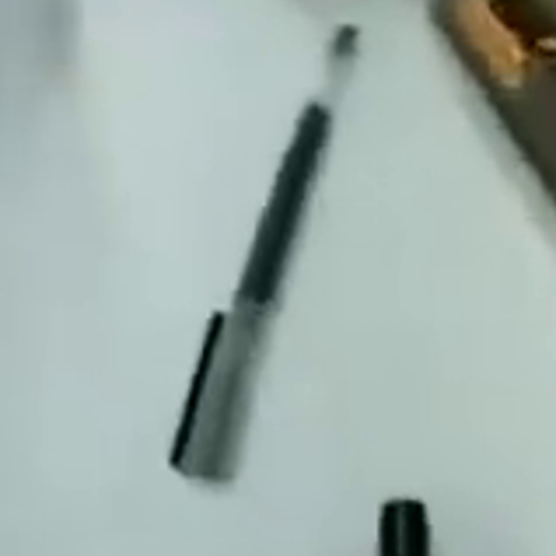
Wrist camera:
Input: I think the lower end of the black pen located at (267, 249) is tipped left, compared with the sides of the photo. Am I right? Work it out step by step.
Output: Ends: lower (195, 478); upper (357, 28)
Result: yes
